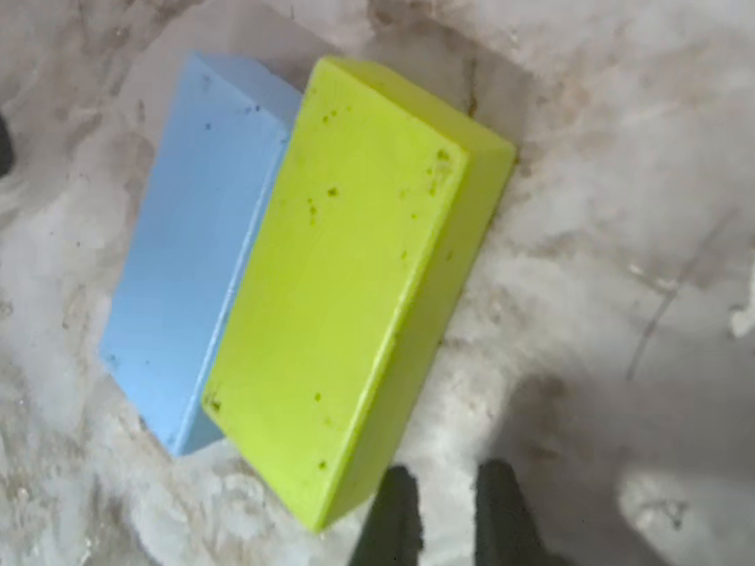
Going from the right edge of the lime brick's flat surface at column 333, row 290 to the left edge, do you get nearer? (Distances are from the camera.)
No.
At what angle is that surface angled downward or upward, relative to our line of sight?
13 deg down.
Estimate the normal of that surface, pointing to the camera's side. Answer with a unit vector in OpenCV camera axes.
(-0.62, 0.16, -0.77)
